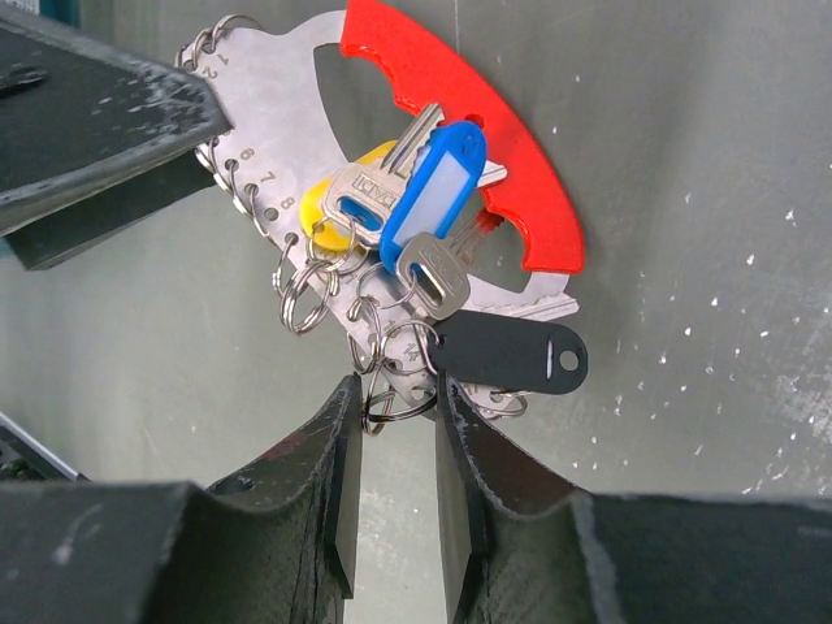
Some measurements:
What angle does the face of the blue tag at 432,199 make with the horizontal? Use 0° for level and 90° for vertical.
53°

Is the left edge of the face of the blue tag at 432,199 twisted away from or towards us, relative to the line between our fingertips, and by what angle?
22° towards us

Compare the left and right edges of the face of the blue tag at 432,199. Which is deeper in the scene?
the right edge

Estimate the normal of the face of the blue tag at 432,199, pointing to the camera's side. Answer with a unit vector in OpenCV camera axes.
[0.39, 0.21, -0.90]

